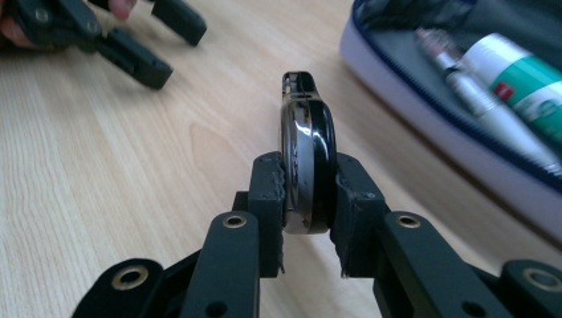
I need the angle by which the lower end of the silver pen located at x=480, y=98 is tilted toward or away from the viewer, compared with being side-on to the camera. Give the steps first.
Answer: Ends: lower x=552, y=178; upper x=418, y=29
Axis, upper to lower (right, down, forward): (0.10, 0.75, -0.65)
Result: Toward by 40 deg.
